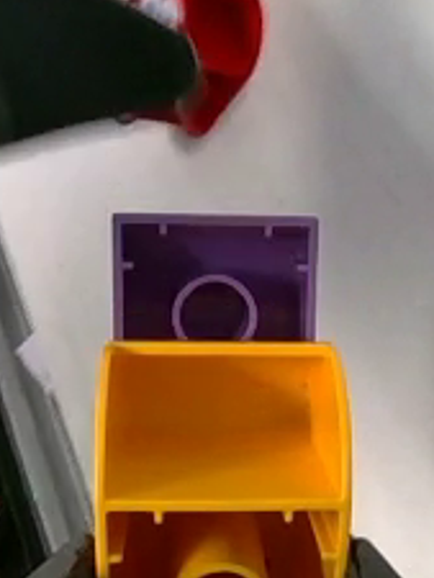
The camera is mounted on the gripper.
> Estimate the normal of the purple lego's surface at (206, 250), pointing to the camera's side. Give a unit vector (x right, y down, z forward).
(-0.08, 0.16, -0.98)
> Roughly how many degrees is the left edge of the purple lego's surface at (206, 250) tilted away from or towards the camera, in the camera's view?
Away from the camera by 5 degrees.
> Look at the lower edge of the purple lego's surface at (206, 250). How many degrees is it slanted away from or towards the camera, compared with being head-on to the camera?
Away from the camera by 7 degrees.
